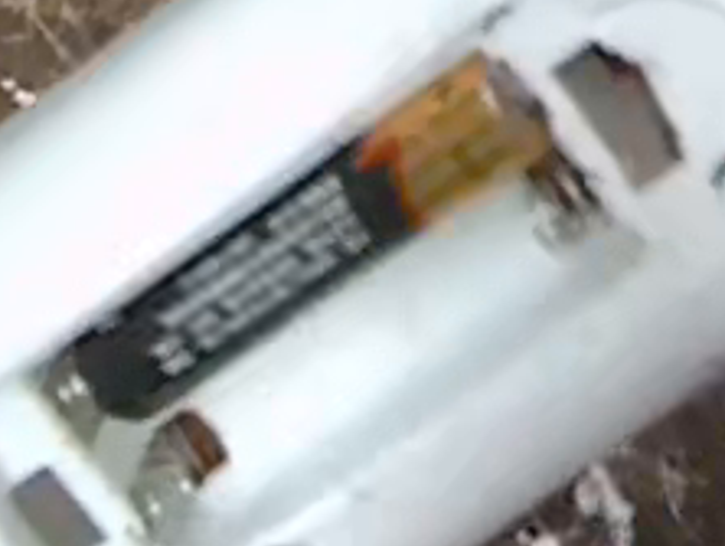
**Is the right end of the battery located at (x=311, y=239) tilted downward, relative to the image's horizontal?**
no

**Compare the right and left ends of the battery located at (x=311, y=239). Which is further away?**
the left end

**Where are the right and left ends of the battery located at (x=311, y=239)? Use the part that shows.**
(x=524, y=90) and (x=81, y=399)

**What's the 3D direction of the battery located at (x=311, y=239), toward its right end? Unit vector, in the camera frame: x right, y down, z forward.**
(0.76, -0.46, -0.46)

